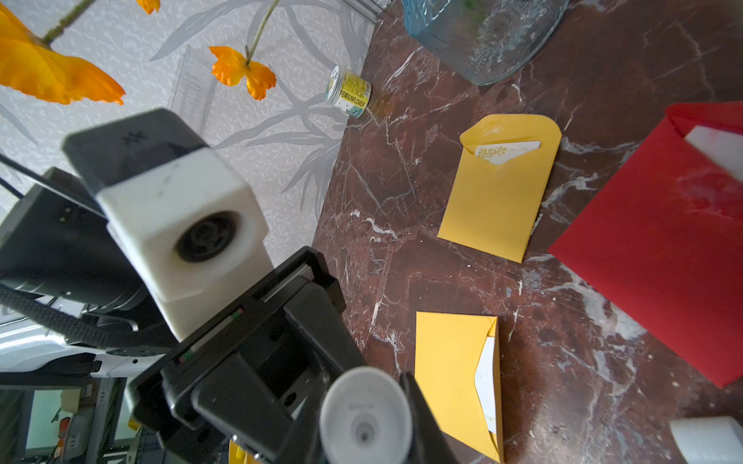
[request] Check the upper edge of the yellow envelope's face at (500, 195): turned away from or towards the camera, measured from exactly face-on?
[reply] Away
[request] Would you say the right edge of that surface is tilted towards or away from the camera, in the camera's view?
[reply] Towards
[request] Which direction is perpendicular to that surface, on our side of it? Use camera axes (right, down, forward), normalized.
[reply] x=-0.84, y=-0.20, z=-0.50
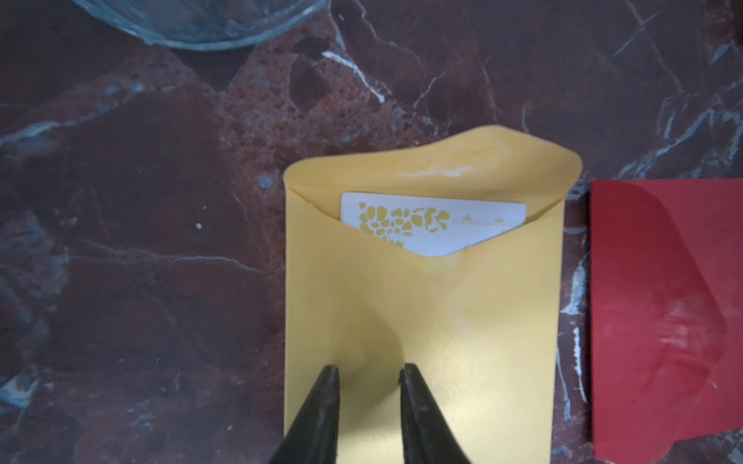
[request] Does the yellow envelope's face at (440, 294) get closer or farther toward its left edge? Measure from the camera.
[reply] Closer
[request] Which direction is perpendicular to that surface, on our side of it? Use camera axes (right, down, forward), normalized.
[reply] x=0.12, y=0.06, z=-0.99
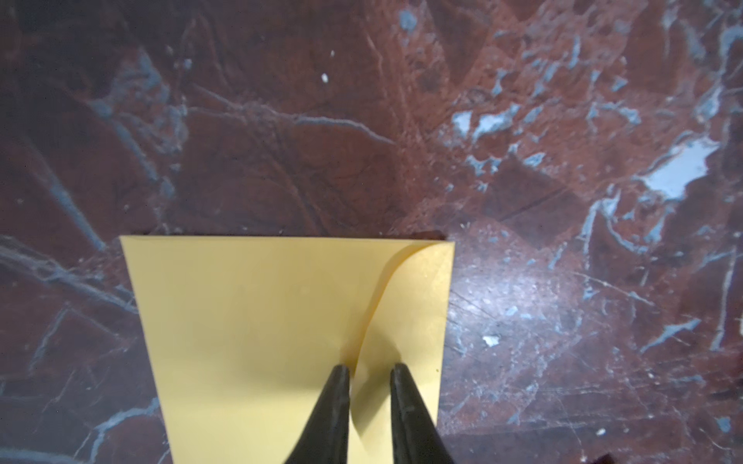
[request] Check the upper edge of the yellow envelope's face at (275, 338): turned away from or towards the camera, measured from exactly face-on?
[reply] Towards
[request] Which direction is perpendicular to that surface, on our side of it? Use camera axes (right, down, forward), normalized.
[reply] x=-0.01, y=0.25, z=-0.97
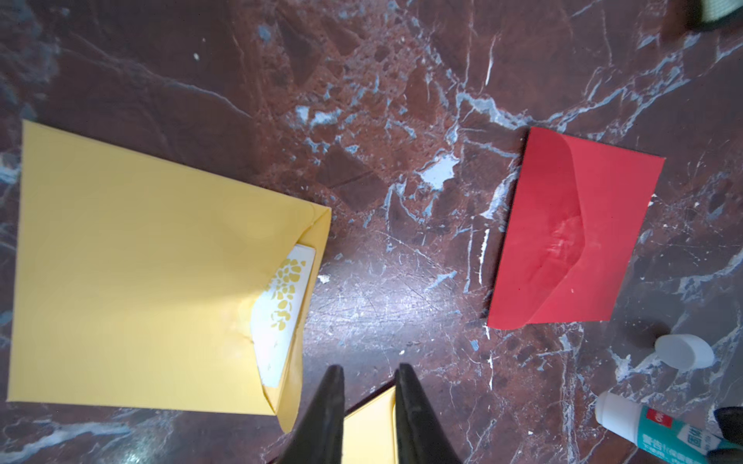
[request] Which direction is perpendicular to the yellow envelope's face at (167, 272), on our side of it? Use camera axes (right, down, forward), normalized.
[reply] x=0.19, y=0.24, z=-0.95
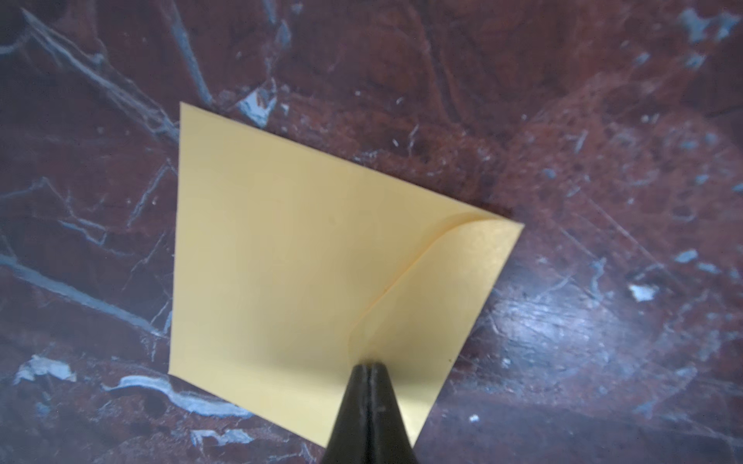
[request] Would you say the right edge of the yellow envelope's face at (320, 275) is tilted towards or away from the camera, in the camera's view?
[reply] Towards
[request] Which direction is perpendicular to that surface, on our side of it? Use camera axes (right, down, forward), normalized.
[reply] x=-0.21, y=0.27, z=-0.94
